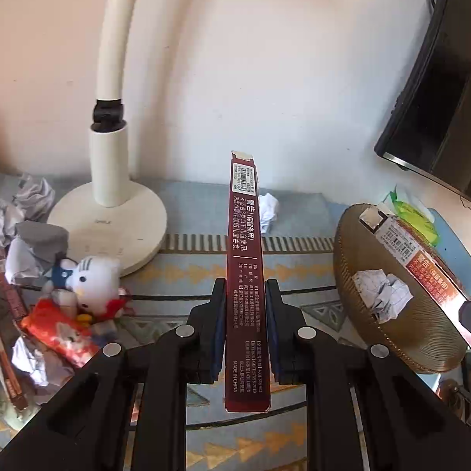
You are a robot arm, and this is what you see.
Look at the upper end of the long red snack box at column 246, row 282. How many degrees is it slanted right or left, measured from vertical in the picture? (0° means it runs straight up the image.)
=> 1 degree left
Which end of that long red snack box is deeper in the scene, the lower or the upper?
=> upper
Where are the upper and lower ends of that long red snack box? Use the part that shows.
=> column 243, row 151 and column 249, row 412
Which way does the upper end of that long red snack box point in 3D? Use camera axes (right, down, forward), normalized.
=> x=0.01, y=-0.80, z=0.60
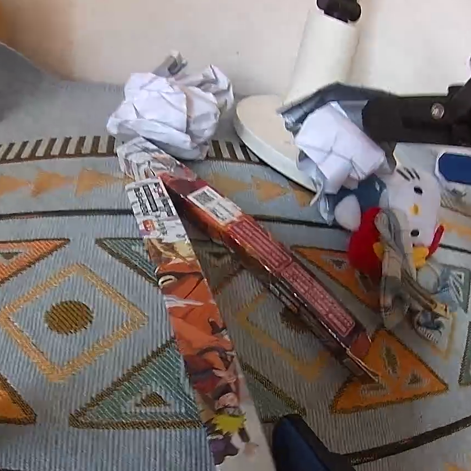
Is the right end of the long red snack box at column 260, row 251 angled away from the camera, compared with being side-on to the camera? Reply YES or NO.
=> NO
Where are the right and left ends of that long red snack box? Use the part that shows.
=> column 378, row 378 and column 123, row 141
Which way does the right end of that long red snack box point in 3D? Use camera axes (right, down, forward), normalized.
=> x=0.70, y=0.61, z=-0.37
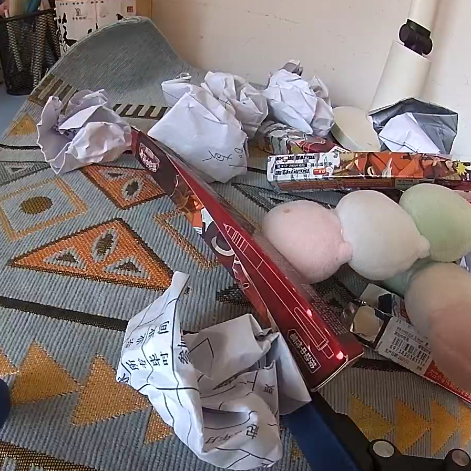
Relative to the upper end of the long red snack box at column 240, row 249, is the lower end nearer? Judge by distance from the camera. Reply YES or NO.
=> YES
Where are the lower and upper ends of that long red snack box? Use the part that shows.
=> column 337, row 374 and column 130, row 133
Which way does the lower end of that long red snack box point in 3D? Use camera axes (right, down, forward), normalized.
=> x=0.55, y=0.61, z=-0.58
